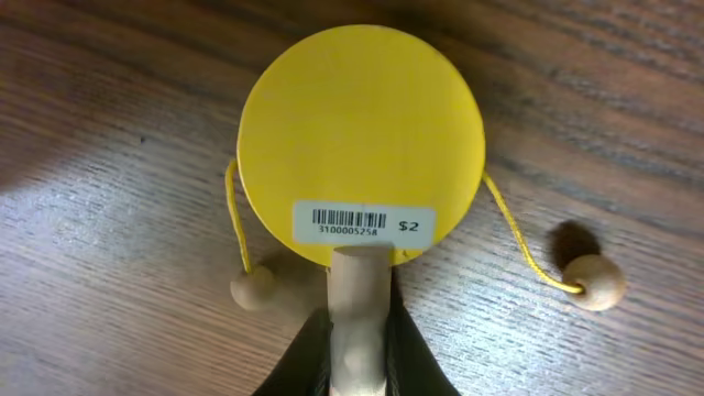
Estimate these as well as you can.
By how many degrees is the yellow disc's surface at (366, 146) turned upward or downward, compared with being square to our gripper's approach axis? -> Up by 9°
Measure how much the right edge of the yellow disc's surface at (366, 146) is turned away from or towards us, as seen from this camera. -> Towards by 1°
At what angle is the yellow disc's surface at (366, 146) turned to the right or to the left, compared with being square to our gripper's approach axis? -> Left by 4°
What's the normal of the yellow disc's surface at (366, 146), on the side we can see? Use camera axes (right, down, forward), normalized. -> x=-0.06, y=0.26, z=-0.96
